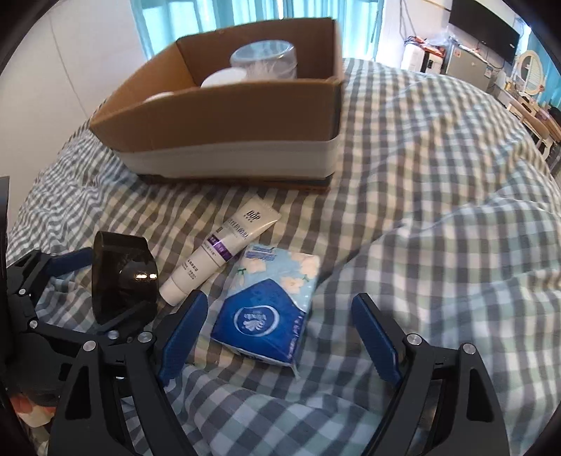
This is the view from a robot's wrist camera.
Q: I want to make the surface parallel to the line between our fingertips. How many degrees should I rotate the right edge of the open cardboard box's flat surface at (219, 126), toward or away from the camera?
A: turn it away from the camera by 9°
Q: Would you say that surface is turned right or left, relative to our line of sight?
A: left
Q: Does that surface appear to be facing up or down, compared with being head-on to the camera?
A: down
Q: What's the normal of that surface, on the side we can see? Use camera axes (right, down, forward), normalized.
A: [-0.15, 0.91, -0.38]
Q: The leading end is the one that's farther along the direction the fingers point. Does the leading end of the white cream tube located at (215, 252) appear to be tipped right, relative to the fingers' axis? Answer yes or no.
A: yes
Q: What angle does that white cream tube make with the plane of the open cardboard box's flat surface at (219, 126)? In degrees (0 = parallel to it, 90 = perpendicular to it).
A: 55°
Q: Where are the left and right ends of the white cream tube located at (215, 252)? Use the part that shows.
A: (161, 302) and (270, 203)
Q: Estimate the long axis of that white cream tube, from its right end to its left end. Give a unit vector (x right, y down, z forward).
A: [-0.68, 0.64, -0.35]
